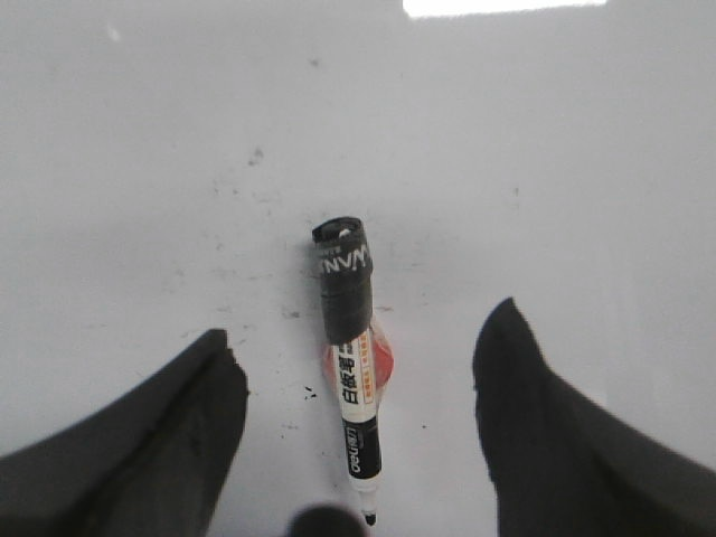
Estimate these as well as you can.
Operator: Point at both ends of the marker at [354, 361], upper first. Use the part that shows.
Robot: [338, 217] and [372, 525]
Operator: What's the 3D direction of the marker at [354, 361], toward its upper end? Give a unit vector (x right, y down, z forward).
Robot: (-0.09, -0.91, -0.41)
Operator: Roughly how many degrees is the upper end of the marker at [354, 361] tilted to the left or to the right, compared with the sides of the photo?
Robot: 6 deg left.
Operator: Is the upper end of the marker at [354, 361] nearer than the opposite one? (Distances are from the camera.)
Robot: Yes.
